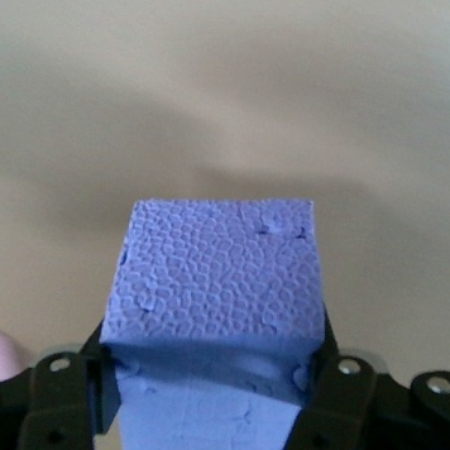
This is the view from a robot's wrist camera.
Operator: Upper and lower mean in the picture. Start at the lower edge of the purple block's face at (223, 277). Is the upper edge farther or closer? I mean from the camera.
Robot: Farther
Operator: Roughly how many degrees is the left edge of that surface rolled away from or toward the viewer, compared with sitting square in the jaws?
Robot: 0 degrees
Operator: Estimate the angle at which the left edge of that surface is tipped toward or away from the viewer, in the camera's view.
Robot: 3 degrees away from the viewer
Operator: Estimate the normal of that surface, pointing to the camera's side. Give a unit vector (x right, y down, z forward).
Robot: x=-0.04, y=-0.74, z=-0.67
